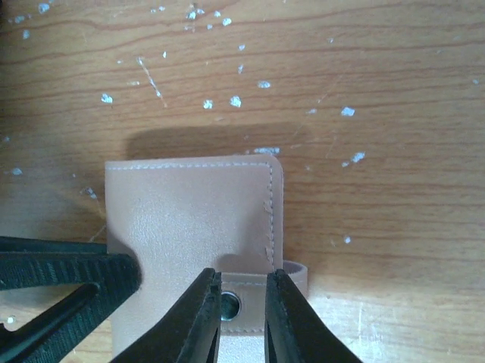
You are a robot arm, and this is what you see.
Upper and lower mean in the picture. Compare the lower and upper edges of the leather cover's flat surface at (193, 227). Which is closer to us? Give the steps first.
Normal (right, down, forward): (-0.25, 0.08, -0.97)
Result: Upper.
